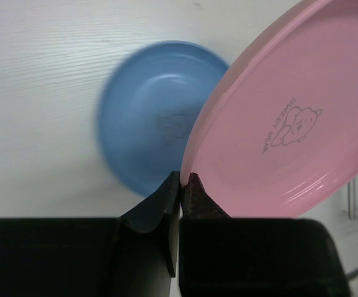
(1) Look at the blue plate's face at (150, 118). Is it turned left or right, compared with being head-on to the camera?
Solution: Right.
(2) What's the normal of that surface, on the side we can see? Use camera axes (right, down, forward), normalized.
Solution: (0.29, 0.14, -0.95)
